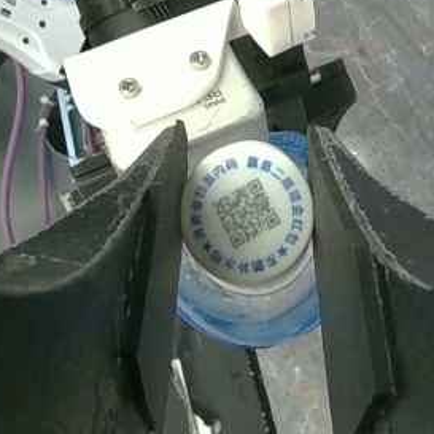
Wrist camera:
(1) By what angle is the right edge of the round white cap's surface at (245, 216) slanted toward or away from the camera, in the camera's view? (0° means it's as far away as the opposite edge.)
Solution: 0 degrees
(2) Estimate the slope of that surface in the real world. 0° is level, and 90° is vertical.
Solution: 14 degrees
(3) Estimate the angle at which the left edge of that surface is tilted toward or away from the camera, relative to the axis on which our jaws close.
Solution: 0 degrees
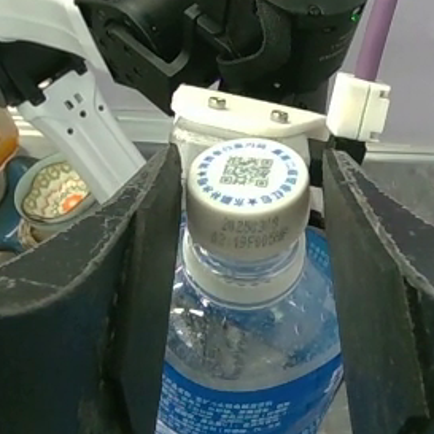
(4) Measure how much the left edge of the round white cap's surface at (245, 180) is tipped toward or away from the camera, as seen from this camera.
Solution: 3 degrees away
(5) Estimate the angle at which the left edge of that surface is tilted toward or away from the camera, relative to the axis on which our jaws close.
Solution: 1 degree away
